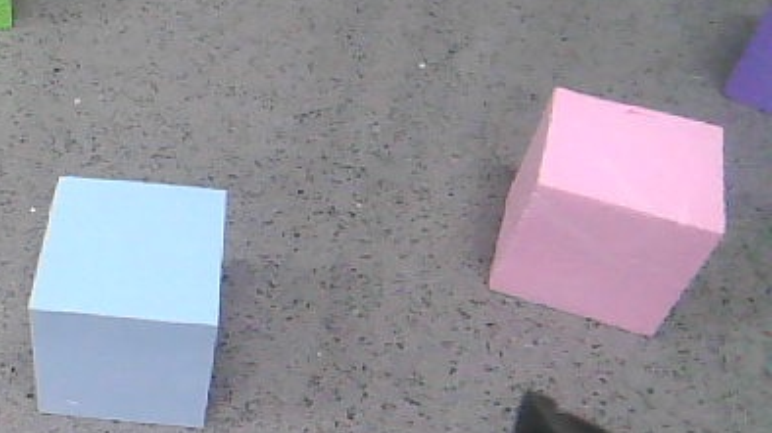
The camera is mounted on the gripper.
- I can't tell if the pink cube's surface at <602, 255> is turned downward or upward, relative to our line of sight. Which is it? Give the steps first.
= Normal (right, down, forward): (-0.21, 0.66, -0.72)
Result: Down
